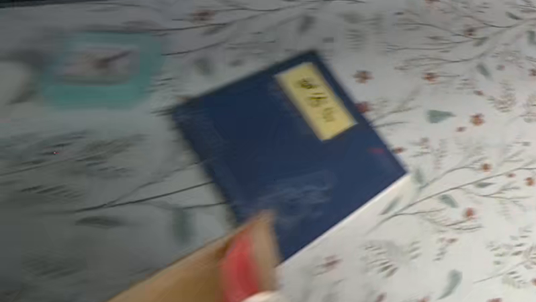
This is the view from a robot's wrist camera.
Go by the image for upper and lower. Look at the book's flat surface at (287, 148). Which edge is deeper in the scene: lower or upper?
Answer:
the upper edge
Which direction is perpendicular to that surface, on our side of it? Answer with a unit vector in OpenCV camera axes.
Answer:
(-0.13, -0.44, -0.89)
